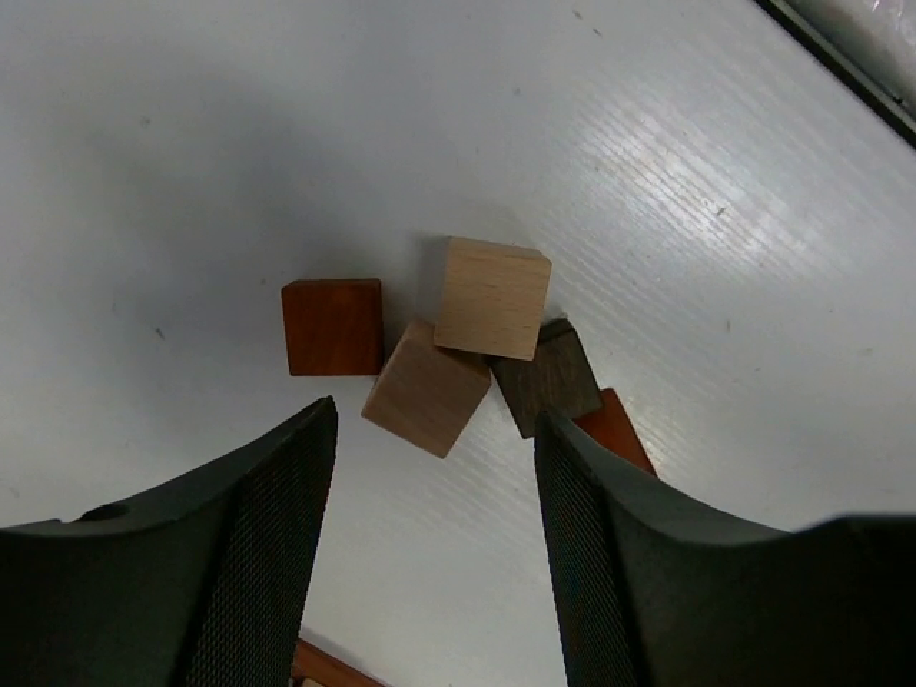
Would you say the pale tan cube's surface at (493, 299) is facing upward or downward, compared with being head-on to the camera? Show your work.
Normal (right, down, forward): [0.00, 0.28, -0.96]
Result: down
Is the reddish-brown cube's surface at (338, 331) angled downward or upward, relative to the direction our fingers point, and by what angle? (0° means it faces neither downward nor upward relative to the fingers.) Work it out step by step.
Normal (right, down, forward): [-0.02, 0.25, -0.97]
Fingers: [0.01, -0.77, 0.64]
Result: 35° up
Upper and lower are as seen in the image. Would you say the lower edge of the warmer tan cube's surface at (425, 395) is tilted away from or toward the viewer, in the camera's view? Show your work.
Normal (right, down, forward): [-0.01, 0.26, -0.96]
Result: away
